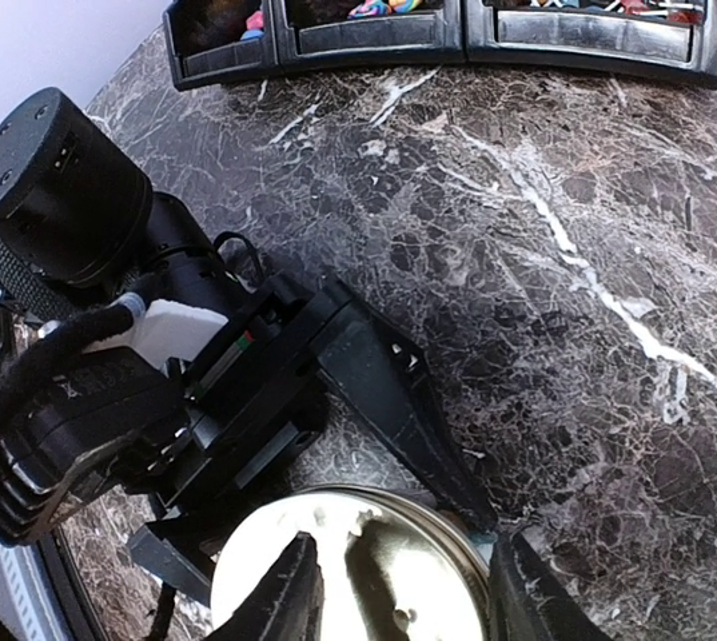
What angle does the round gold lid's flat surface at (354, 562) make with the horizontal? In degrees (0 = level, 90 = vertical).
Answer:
6 degrees
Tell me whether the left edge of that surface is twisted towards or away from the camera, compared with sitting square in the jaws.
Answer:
away
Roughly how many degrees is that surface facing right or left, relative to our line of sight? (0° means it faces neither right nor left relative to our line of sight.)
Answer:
left by 26 degrees
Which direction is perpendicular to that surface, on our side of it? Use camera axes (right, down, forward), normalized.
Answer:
x=-0.41, y=-0.21, z=-0.89
